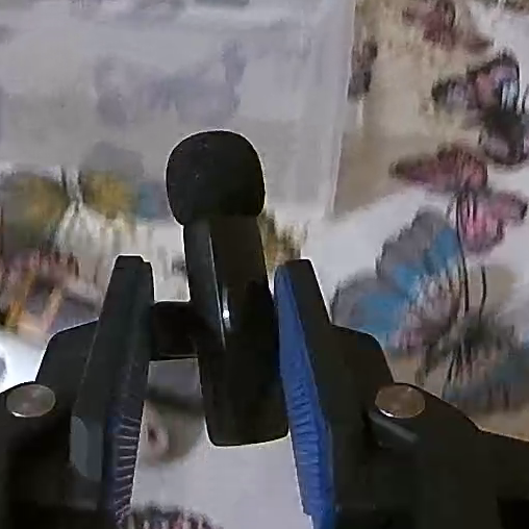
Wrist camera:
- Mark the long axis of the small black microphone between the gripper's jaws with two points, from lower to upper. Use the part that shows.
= (245,444) and (215,130)
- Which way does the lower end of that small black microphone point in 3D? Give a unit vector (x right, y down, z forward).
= (0.12, 0.95, -0.29)
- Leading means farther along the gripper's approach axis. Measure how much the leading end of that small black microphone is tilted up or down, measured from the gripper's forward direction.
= up by 45°
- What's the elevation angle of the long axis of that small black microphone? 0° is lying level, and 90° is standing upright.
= 23°
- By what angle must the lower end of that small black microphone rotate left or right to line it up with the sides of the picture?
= turn it left by 6°
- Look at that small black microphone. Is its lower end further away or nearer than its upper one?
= nearer
